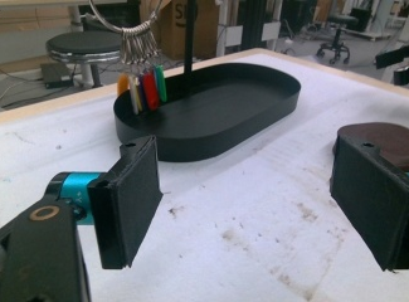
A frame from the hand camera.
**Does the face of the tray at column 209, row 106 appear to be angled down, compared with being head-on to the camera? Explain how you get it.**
Normal (right, down, forward): [0.07, -0.81, -0.59]
Result: No.

